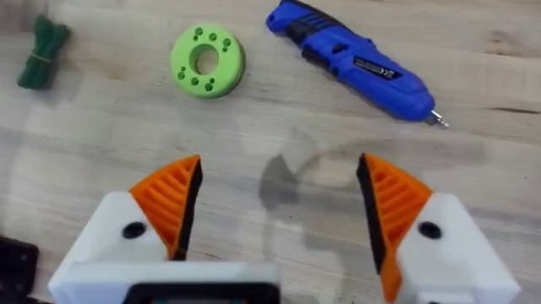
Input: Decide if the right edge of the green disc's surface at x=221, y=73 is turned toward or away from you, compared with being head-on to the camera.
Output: Toward
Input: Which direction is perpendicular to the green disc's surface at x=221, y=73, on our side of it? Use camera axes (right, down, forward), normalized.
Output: [-0.17, -0.01, -0.98]
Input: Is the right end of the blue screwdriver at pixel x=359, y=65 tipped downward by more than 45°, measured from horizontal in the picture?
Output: No
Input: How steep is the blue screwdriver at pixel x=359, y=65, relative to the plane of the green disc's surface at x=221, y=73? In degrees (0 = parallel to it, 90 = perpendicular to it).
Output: 3°
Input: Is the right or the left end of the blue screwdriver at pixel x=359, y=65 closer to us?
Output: Right
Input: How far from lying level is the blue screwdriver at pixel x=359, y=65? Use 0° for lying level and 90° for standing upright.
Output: 4°
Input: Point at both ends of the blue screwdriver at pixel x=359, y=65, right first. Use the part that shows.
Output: x=447, y=127 and x=274, y=5
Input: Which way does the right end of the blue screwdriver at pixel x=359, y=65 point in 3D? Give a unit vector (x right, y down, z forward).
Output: [0.75, 0.63, -0.20]
